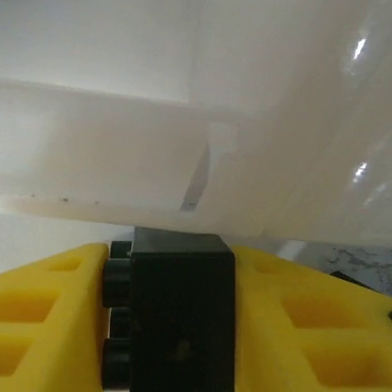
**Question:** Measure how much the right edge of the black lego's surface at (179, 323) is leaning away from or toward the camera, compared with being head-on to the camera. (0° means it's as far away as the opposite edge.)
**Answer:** Away by 4°

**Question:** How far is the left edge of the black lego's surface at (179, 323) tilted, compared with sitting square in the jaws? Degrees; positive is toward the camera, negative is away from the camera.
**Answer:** 2

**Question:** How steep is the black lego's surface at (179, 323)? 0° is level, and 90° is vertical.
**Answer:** 7°

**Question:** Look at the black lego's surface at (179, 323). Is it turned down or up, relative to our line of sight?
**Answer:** Down

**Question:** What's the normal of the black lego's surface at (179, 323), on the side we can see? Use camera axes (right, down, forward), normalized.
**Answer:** x=0.10, y=0.16, z=-0.98

